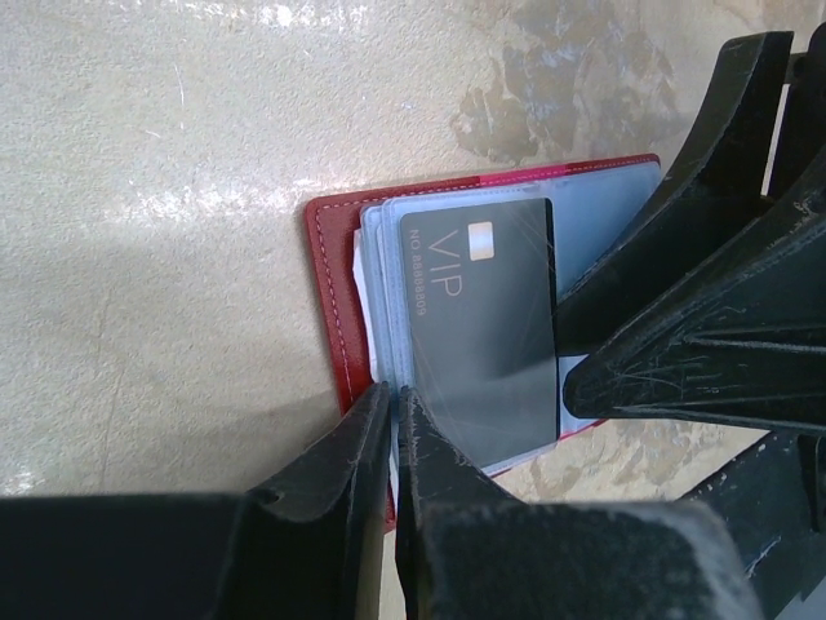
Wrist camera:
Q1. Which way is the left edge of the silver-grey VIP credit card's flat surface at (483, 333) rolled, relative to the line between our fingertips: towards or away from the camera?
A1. towards

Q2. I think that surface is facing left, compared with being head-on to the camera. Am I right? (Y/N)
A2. N

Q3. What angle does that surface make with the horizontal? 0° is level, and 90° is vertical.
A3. 5°

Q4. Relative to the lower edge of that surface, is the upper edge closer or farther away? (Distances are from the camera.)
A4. closer

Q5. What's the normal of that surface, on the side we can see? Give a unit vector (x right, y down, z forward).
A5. [0.44, 0.10, -0.89]

